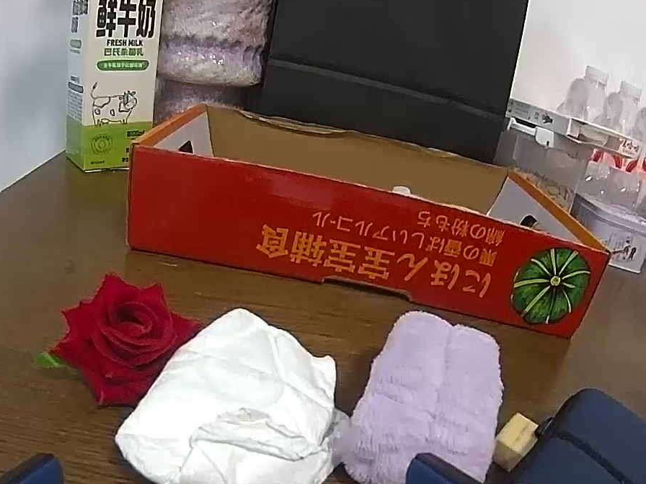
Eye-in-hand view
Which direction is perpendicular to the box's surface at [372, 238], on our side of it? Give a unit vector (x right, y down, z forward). (0.00, 0.40, -0.92)
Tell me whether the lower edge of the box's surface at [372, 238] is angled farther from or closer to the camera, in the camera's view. farther from the camera
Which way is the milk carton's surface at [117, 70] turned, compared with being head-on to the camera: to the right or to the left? to the right
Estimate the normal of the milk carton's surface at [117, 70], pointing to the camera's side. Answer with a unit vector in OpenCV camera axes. (0.62, 0.38, -0.68)
